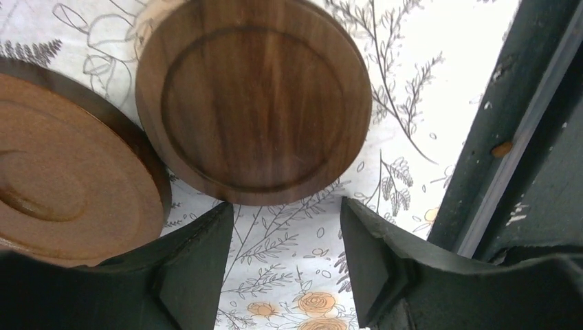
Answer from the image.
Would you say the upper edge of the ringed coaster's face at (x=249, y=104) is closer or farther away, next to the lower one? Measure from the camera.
closer

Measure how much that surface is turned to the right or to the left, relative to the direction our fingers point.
right by 2°

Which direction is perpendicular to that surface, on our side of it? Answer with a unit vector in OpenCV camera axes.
x=0.03, y=0.58, z=-0.82

